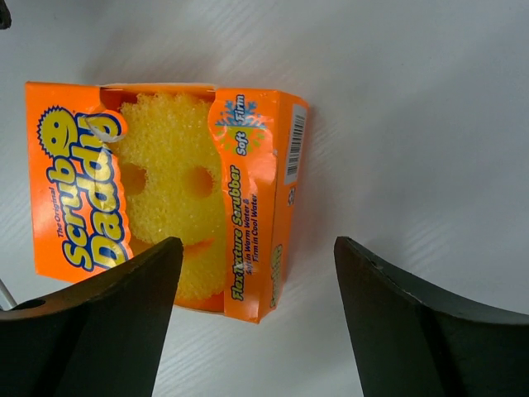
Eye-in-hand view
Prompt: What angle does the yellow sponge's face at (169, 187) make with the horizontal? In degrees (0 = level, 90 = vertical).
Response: 1 degree

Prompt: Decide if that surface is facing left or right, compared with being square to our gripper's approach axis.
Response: left

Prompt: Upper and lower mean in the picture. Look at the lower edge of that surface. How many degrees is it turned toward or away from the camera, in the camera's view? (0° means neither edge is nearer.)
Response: away by 8 degrees

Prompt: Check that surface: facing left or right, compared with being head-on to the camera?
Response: left

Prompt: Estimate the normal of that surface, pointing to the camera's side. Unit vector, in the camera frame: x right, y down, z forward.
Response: x=-0.24, y=0.14, z=-0.96

